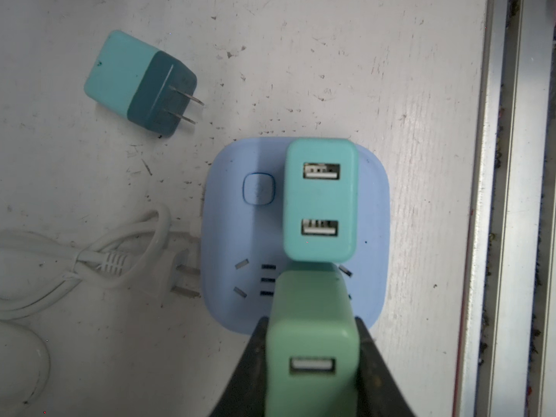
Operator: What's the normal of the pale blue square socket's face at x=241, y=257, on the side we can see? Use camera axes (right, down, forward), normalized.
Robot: [-0.18, 0.08, -0.98]
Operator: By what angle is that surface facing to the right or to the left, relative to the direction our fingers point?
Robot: to the left by 5 degrees
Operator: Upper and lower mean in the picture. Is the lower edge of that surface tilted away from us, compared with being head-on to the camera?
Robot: yes
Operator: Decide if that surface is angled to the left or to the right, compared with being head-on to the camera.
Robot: to the left
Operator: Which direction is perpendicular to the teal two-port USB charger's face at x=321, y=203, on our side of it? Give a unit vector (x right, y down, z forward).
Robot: [-0.14, 0.09, -0.99]
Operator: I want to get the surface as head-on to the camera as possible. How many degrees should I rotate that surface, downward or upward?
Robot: turn it upward by 4 degrees
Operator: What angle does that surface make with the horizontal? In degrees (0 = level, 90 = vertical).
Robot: 1 degree
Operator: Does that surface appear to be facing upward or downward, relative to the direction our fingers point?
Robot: upward
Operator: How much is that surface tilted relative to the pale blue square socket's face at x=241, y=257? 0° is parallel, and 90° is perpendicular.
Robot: 3 degrees
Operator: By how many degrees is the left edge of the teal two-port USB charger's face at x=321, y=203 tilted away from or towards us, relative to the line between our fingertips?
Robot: away from us by 2 degrees
